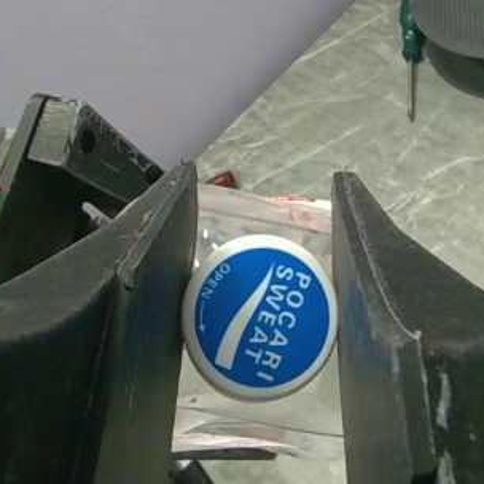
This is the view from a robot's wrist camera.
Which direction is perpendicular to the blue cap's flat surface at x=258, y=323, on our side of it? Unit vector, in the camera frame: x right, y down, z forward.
x=-0.03, y=-0.10, z=-0.99
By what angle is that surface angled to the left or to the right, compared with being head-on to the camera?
0°
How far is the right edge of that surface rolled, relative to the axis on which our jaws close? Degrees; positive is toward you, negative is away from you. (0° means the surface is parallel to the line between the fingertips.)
-3
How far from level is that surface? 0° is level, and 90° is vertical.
32°
